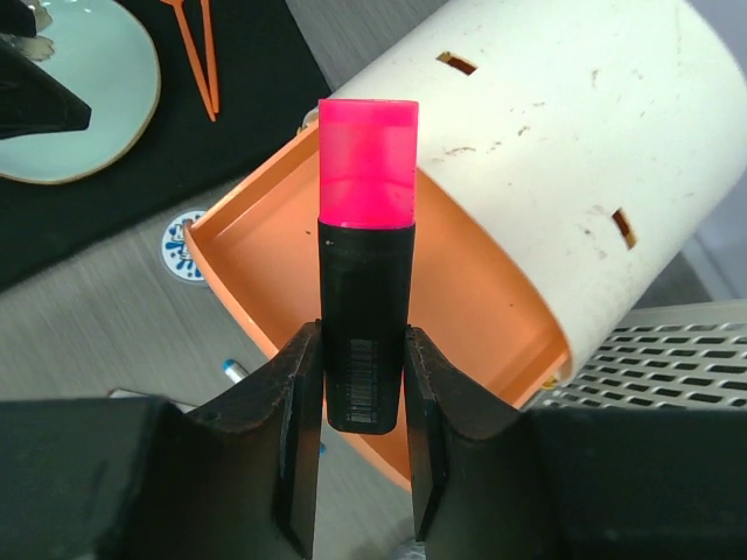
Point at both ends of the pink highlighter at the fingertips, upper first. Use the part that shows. [371, 100] and [362, 433]
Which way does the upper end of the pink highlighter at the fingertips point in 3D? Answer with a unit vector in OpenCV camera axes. [0.03, -0.92, -0.39]
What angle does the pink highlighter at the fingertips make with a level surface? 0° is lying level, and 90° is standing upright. 27°
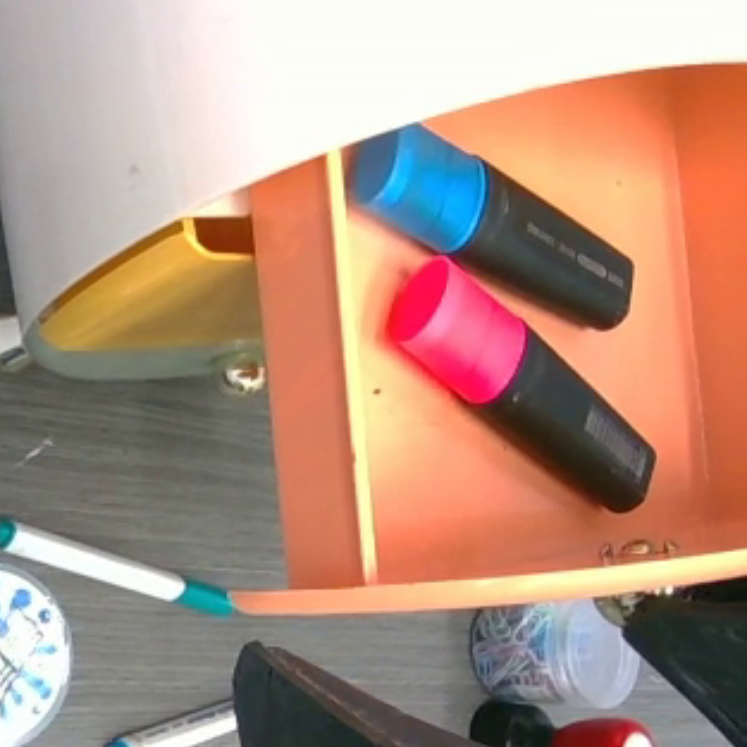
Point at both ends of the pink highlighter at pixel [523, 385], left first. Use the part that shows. [405, 283] and [650, 496]
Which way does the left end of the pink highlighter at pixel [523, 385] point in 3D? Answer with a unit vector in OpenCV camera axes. [-0.61, -0.52, -0.60]
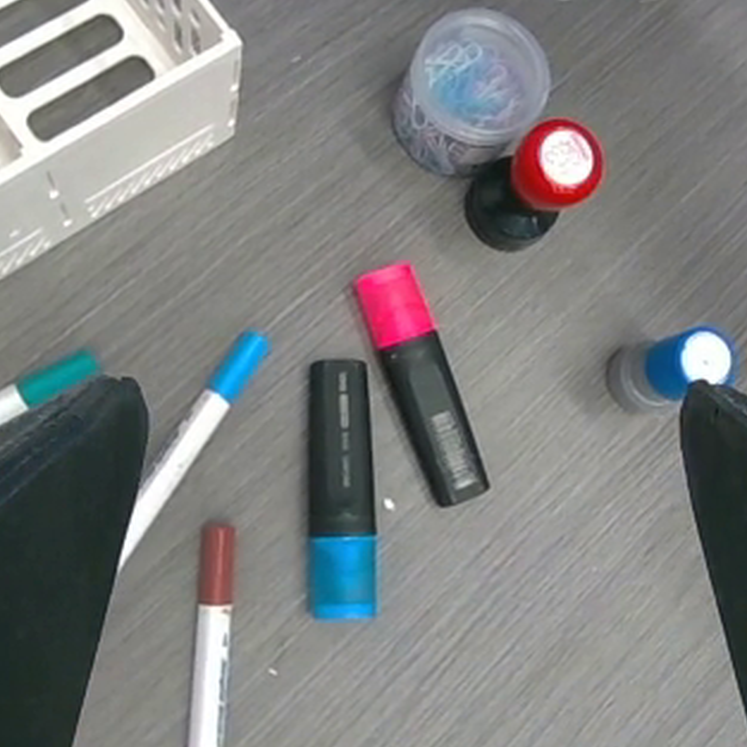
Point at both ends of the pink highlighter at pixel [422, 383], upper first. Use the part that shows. [383, 268] and [463, 501]
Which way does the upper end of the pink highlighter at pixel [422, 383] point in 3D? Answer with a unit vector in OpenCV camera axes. [-0.33, -0.95, 0.00]
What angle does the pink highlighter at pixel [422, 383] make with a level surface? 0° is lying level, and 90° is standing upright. 3°
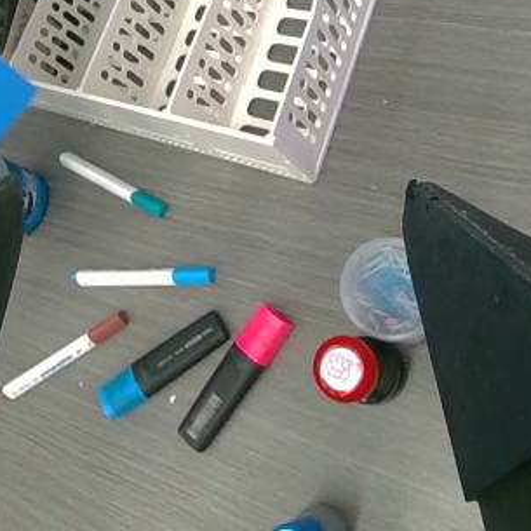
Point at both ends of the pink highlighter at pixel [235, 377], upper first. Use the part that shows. [280, 313] and [187, 444]
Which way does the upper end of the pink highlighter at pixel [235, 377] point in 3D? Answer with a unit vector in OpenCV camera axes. [0.58, -0.80, -0.16]
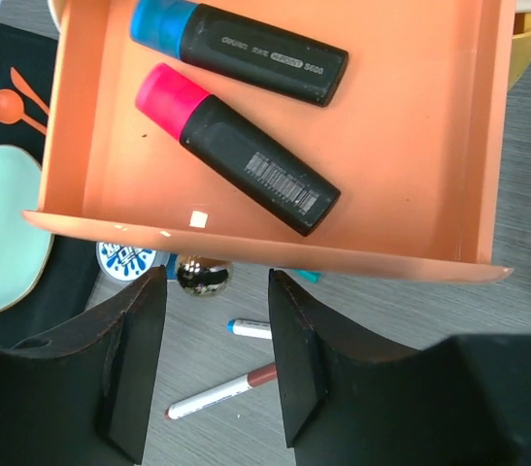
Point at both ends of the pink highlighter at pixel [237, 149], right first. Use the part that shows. [323, 217] and [145, 79]
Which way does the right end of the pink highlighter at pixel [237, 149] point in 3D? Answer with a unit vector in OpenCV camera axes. [0.75, 0.63, -0.17]
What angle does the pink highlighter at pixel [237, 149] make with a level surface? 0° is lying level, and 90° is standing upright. 4°
